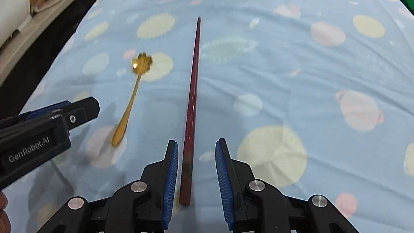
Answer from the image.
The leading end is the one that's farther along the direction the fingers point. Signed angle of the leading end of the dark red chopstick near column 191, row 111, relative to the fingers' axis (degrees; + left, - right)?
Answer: -4
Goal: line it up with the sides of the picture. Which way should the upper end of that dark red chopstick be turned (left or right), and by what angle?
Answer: Turn it left by 4 degrees.
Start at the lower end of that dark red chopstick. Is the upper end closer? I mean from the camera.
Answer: No.
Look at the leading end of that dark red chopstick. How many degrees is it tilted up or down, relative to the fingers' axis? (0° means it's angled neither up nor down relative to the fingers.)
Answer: Up by 36 degrees.
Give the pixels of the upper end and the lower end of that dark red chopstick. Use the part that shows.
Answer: column 199, row 17 and column 184, row 205
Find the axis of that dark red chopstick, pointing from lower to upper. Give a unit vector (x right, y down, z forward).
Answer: (0.02, -0.84, 0.55)
